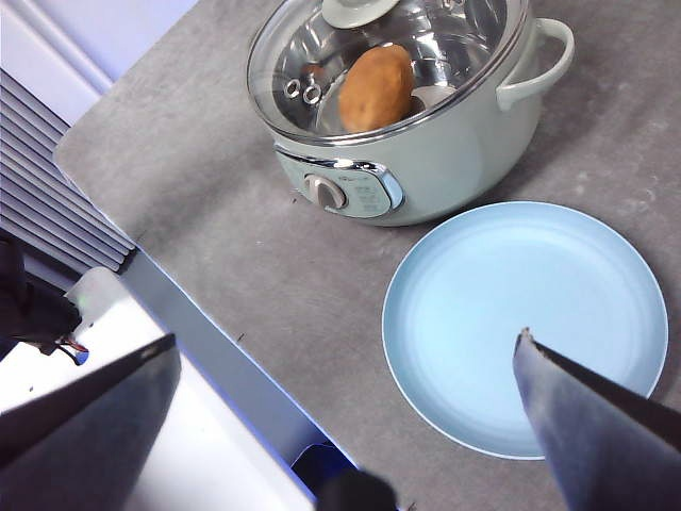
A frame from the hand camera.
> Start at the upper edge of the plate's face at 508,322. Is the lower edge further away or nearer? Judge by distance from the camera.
nearer
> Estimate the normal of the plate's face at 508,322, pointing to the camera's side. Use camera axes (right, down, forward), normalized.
[-0.38, -0.45, -0.81]
